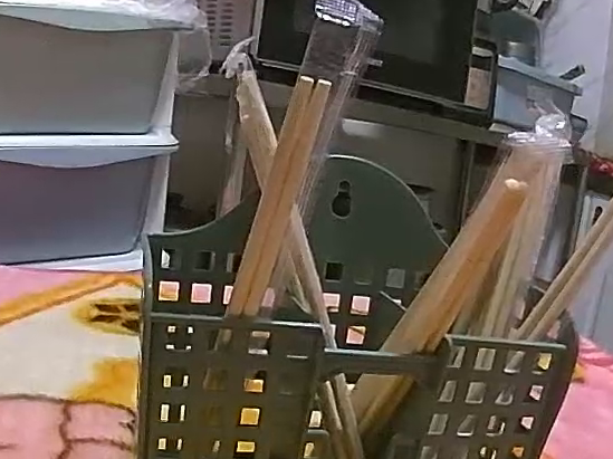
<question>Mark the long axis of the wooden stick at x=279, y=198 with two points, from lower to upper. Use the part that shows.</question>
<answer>x=241, y=318 and x=316, y=77</answer>
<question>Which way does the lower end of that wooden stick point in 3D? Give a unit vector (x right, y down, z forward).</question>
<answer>[-0.30, 0.88, 0.36]</answer>
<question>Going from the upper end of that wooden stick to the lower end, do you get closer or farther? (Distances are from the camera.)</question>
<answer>farther</answer>
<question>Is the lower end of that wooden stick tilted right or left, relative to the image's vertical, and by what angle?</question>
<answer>left by 17°</answer>
